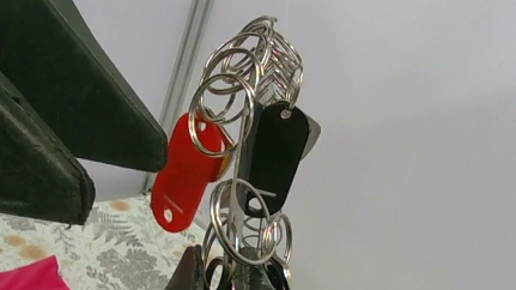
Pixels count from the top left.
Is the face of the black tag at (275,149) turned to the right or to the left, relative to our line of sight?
right

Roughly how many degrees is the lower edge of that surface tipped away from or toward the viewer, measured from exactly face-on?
6° toward

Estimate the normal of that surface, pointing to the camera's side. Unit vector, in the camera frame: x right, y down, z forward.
x=0.54, y=-0.10, z=-0.83

